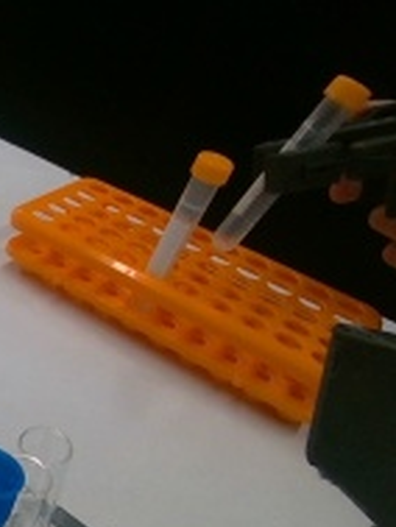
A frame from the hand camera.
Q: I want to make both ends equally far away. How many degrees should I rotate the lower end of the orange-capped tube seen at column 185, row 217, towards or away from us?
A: Turn it 23° towards us
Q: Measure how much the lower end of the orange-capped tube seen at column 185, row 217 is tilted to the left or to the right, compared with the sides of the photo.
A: 29° to the left
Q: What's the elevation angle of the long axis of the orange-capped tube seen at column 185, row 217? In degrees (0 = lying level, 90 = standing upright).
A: 86°
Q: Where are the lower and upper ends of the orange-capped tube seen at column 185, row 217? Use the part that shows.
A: column 153, row 275 and column 219, row 154
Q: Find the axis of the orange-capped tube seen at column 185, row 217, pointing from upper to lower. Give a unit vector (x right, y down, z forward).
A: (-0.43, 0.79, 0.43)
